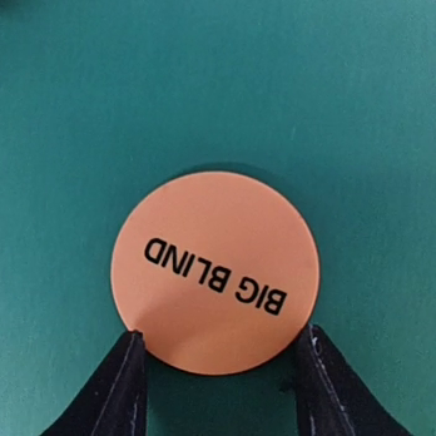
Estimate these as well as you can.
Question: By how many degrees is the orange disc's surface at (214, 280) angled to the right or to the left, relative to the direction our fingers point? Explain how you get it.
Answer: Normal (right, down, forward): x=-0.06, y=-0.05, z=-1.00
Fingers: x=-0.01, y=-0.61, z=0.80
Result: to the left by 5 degrees

